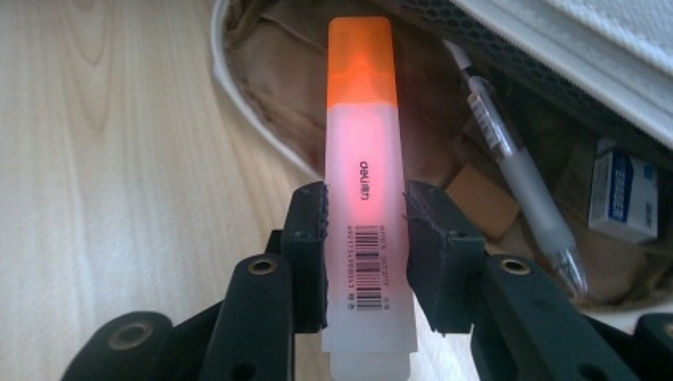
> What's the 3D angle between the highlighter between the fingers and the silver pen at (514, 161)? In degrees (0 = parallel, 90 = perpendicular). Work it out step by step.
Ends: upper (358, 16); lower (369, 380)
Axis, lower to upper (right, down, forward): (0.01, -0.90, 0.44)
Other ends: upper (449, 40); lower (585, 297)
Other axis, lower to upper: (-0.26, -0.89, 0.37)
Result: 16°.
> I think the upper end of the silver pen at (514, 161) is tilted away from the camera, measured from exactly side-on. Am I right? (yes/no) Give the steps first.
Ends: upper (449, 40); lower (585, 297)
Axis, lower to upper (right, down, forward): (-0.26, -0.89, 0.37)
Result: Yes.
